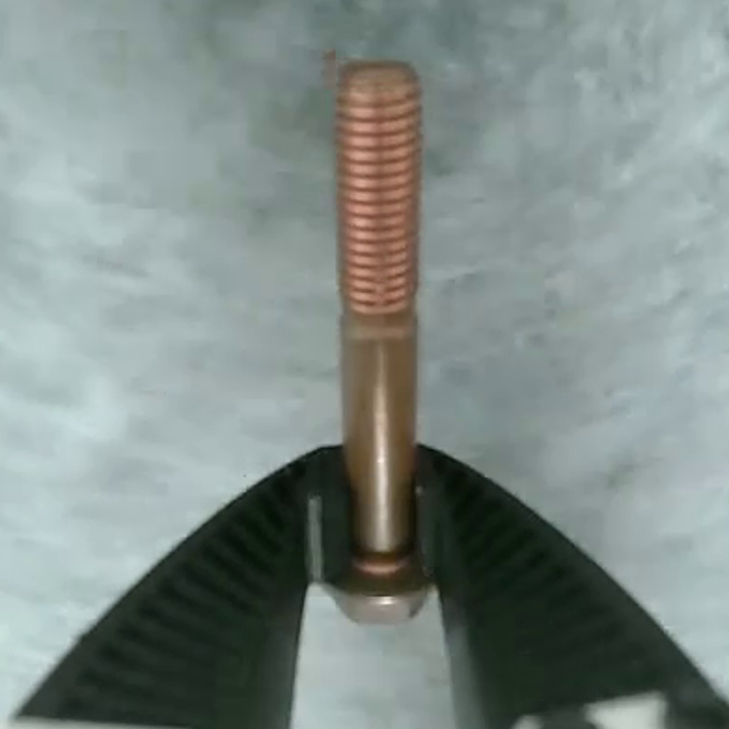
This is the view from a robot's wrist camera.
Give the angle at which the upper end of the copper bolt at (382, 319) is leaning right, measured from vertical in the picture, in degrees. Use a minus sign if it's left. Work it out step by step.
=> Ends: upper (385, 62); lower (378, 575)
Result: 1
